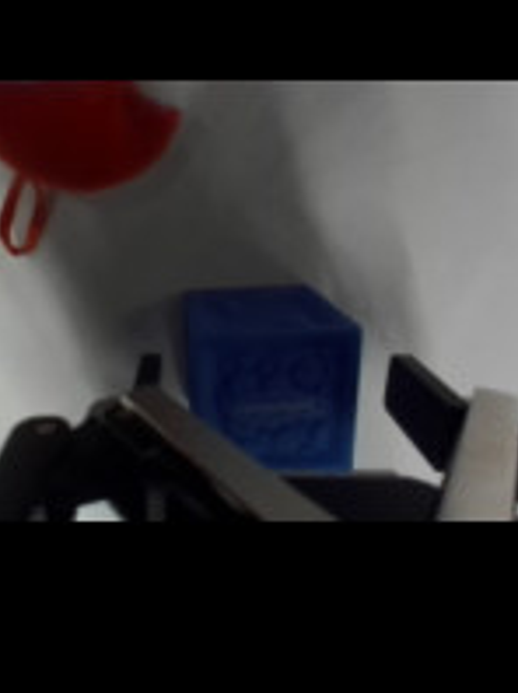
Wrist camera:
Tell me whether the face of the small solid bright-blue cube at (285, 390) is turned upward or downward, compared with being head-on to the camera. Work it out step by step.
Normal (right, down, forward): [0.18, 0.31, -0.93]
Result: downward
